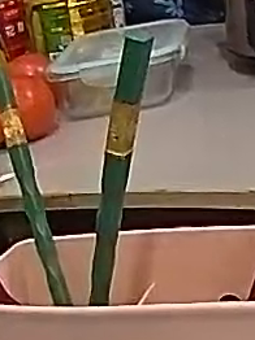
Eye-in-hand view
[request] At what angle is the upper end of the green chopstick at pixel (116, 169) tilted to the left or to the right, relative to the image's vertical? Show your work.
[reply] Ends: upper (139, 35); lower (98, 304)
Result: 9° right
